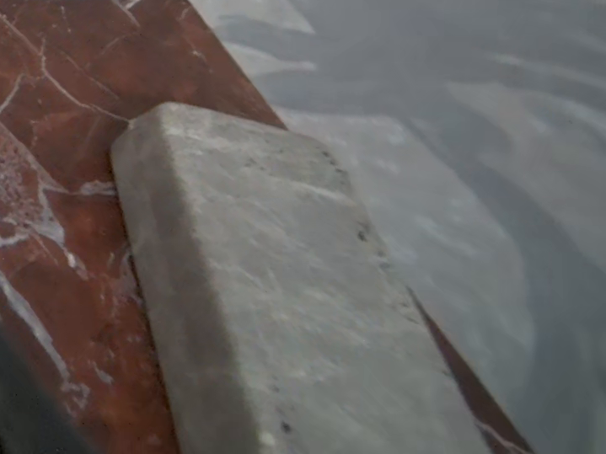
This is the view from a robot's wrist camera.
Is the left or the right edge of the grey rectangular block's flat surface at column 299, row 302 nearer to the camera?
The left edge
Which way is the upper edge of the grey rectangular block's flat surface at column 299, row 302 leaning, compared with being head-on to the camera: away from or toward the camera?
Away from the camera
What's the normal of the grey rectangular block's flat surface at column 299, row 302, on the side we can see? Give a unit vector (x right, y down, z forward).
[0.66, -0.43, -0.62]
